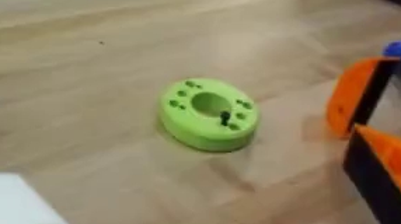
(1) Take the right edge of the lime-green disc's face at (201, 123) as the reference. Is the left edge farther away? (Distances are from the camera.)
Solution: nope
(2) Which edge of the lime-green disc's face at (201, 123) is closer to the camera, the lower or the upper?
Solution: lower
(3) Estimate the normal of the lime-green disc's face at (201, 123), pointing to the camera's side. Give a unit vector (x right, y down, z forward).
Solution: x=0.19, y=-0.78, z=-0.59
